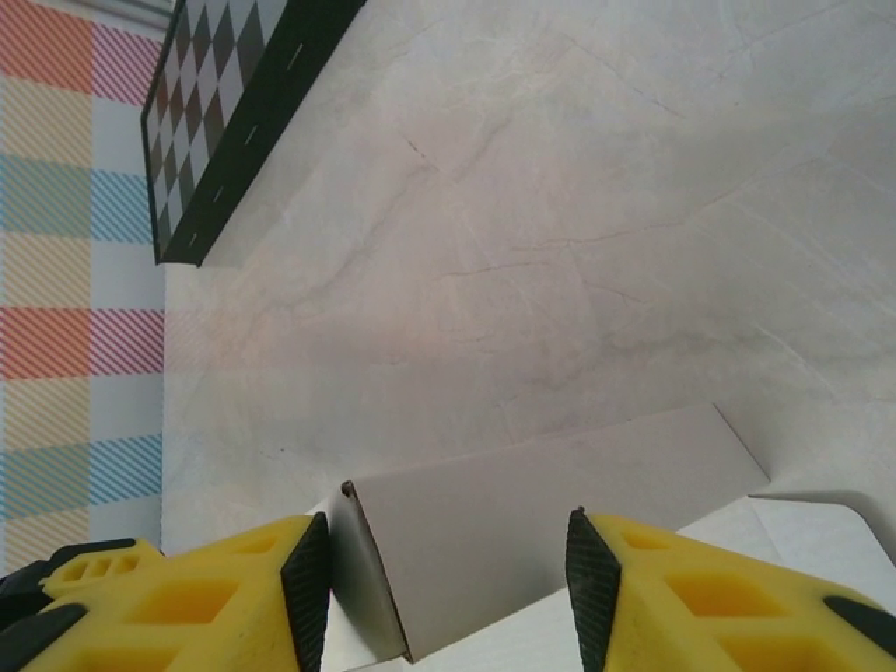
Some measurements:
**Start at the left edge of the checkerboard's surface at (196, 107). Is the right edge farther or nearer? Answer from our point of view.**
nearer

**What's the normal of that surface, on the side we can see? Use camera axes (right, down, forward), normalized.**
x=-0.76, y=0.01, z=-0.65

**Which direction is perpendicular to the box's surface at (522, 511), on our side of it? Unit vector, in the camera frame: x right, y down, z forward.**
x=0.49, y=-0.61, z=-0.62

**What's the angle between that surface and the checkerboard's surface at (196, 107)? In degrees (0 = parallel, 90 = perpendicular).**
89°

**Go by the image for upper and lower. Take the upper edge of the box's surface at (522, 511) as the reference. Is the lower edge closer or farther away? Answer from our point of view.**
closer

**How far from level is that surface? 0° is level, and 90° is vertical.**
89°

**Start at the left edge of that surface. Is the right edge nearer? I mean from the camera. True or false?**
false

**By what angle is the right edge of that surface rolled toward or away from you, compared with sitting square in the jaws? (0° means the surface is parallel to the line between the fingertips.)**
away from me by 30°

